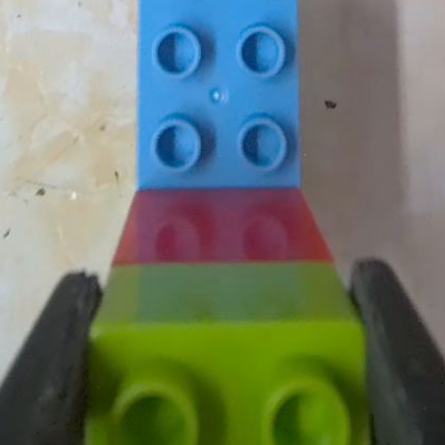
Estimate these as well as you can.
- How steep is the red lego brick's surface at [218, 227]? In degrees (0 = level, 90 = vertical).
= 90°.
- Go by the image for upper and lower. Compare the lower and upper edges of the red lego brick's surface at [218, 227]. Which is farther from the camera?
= The upper edge.
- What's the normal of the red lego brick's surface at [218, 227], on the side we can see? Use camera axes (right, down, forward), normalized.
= x=-0.02, y=-0.96, z=-0.28
